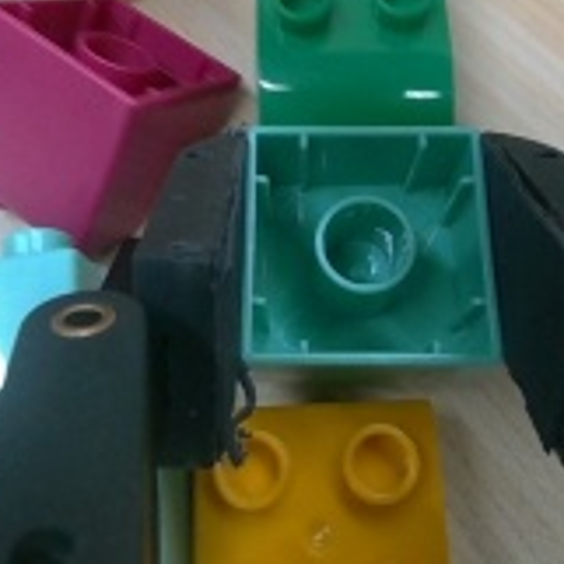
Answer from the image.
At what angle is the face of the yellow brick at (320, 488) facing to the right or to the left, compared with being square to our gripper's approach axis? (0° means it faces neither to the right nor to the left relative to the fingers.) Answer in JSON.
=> {"direction": "left", "degrees": 3}
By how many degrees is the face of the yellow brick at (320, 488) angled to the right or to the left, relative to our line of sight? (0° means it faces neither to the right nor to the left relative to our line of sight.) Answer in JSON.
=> {"direction": "none", "degrees": 0}
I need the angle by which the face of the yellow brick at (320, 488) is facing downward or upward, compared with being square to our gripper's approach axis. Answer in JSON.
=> {"direction": "up", "degrees": 42}
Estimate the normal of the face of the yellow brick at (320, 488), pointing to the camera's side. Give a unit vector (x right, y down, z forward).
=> x=-0.05, y=-0.24, z=-0.97
